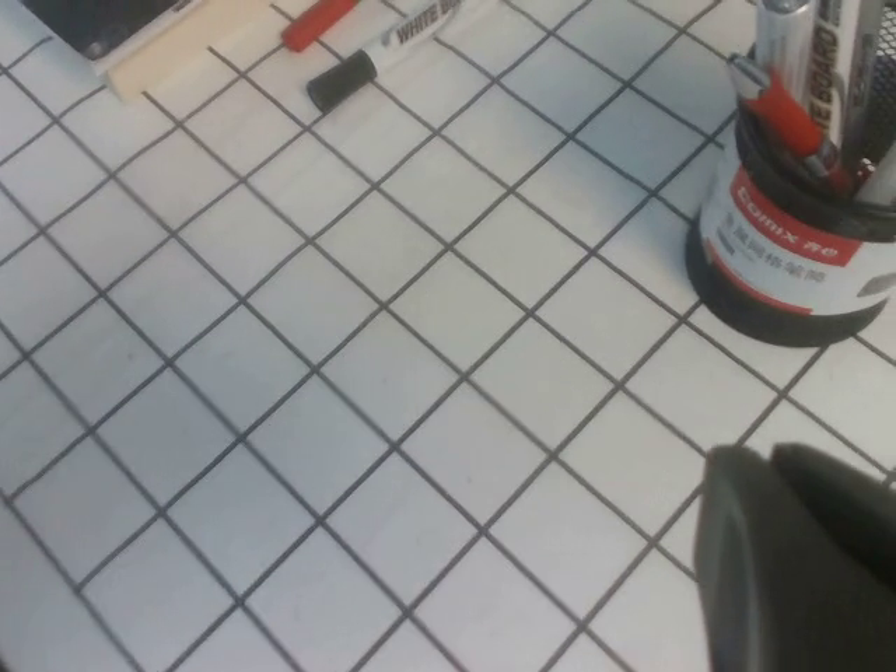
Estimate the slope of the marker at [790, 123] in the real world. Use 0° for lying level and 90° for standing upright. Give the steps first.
Ends: upper [730, 56]; lower [852, 192]
Axis, lower to upper (right, down, forward): x=-0.73, y=-0.61, z=-0.31
Up: x=-0.06, y=-0.44, z=-0.90
Result: 36 degrees
